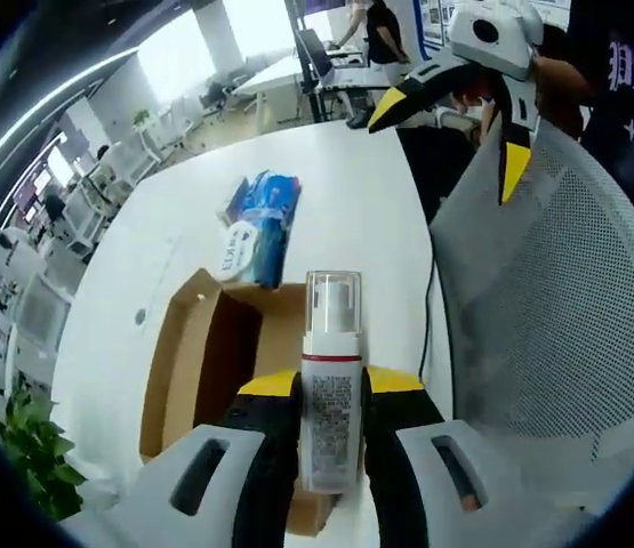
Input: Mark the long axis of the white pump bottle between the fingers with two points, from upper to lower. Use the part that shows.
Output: (333, 271) and (330, 495)
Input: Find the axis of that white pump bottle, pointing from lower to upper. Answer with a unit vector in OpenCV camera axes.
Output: [0.02, -0.96, 0.26]
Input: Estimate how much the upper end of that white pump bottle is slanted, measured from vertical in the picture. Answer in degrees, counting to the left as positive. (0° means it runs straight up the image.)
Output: -1
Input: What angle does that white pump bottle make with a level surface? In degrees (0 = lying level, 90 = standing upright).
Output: 17 degrees
